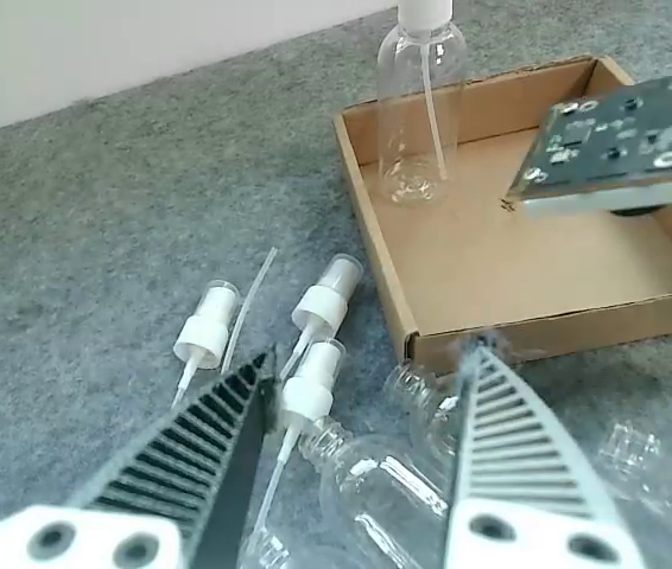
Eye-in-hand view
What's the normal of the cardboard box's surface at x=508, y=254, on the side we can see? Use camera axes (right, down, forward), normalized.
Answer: [-0.08, -0.59, -0.80]
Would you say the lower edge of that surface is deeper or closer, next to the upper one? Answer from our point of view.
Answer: closer
